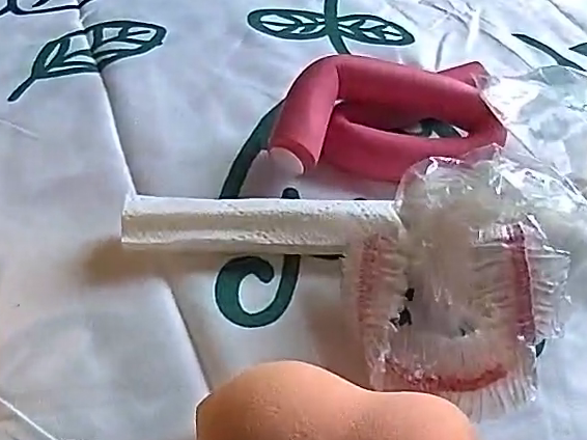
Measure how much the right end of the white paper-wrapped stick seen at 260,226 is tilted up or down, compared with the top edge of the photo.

0 degrees

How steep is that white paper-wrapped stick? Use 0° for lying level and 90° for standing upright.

0 degrees

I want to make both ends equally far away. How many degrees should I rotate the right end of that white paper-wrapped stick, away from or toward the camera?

turn it 4 degrees toward the camera

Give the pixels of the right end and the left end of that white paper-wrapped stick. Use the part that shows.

399,227 and 121,227

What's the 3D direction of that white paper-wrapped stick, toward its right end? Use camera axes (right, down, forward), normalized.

x=0.99, y=0.00, z=0.12

